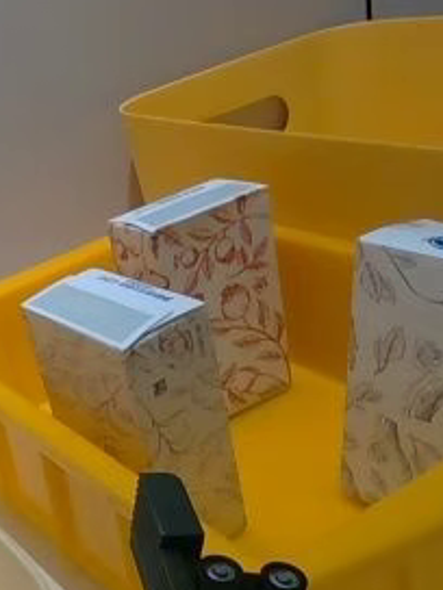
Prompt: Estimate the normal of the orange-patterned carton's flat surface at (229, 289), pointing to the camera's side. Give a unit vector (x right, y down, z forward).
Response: x=0.64, y=0.20, z=-0.74

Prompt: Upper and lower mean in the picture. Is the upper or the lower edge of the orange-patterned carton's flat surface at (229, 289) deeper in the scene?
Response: the lower edge

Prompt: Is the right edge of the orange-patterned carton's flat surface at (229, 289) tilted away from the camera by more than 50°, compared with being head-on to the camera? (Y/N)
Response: N

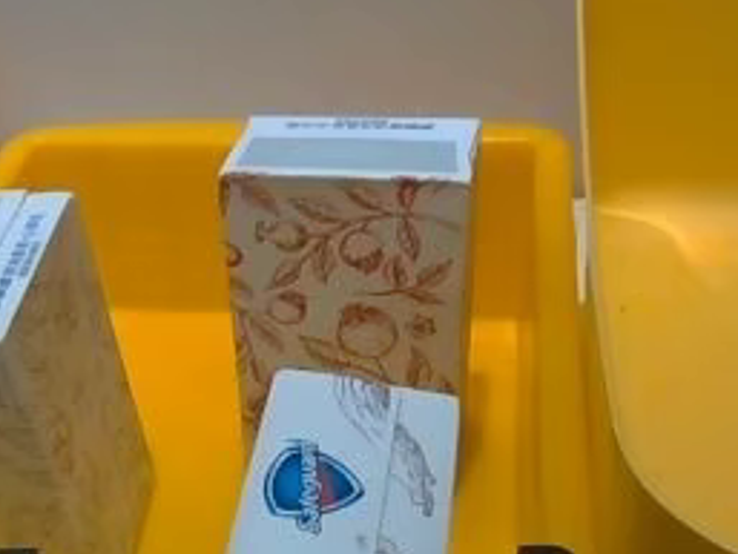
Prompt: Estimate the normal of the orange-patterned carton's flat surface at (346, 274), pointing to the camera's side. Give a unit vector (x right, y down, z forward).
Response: x=-0.13, y=0.52, z=-0.84

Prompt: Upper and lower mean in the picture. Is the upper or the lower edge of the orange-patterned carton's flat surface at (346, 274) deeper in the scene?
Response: the lower edge

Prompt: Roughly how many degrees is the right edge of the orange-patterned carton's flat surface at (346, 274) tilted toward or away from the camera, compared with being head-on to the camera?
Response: toward the camera by 10°

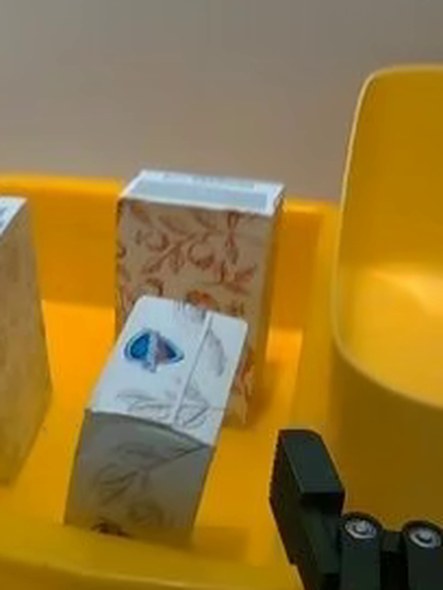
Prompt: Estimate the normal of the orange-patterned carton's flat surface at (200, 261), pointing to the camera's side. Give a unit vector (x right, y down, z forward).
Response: x=-0.18, y=0.44, z=-0.88

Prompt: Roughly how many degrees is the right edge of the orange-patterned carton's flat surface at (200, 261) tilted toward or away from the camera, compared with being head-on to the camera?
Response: toward the camera by 13°

